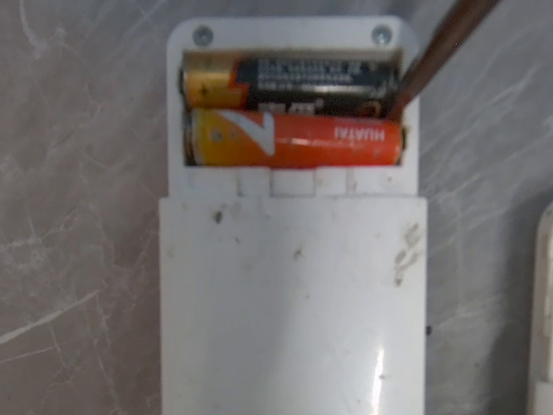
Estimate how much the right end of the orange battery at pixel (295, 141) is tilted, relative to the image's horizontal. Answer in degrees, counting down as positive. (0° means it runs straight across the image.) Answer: 2
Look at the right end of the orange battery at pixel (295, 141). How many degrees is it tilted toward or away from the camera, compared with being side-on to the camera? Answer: 0°
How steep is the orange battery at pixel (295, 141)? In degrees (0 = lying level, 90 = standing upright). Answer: 26°
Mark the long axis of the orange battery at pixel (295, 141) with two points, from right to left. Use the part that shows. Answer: (402, 144) and (187, 138)
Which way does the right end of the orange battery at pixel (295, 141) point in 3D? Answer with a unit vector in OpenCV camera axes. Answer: [1.00, 0.02, -0.05]
